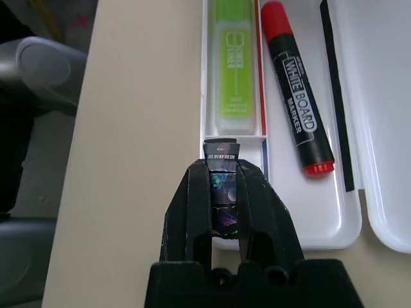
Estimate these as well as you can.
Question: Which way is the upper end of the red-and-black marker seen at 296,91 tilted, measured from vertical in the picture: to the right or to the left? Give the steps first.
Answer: Ends: upper 268,2; lower 321,175
Result: To the left

